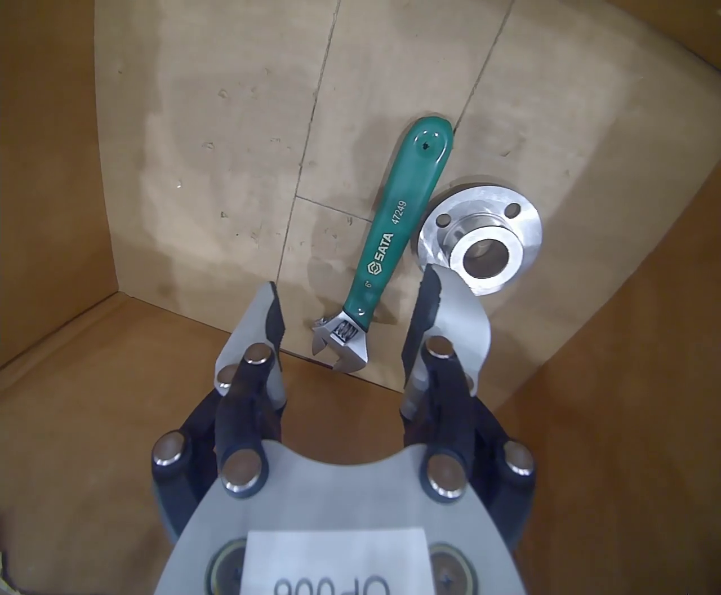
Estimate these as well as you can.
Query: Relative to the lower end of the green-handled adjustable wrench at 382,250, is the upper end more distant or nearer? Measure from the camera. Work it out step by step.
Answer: Ends: upper 440,117; lower 329,367
Axis, lower to upper (right, down, forward): (0.35, -0.79, -0.50)
Result: nearer
